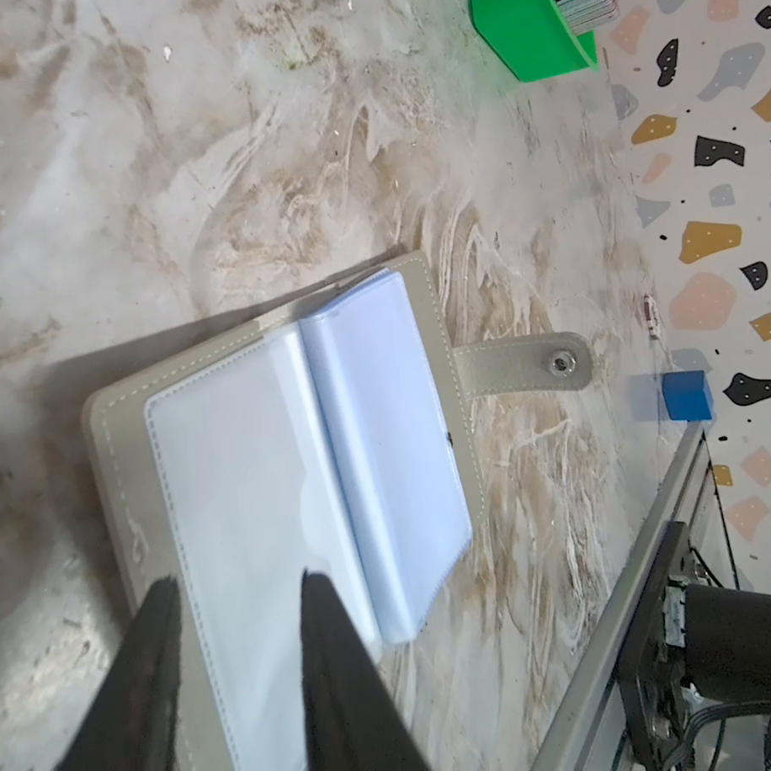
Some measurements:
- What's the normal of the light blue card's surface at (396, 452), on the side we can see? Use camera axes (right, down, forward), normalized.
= [0.85, -0.09, -0.52]
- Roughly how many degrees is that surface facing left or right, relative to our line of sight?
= 59 degrees right
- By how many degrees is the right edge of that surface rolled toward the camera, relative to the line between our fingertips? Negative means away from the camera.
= -44
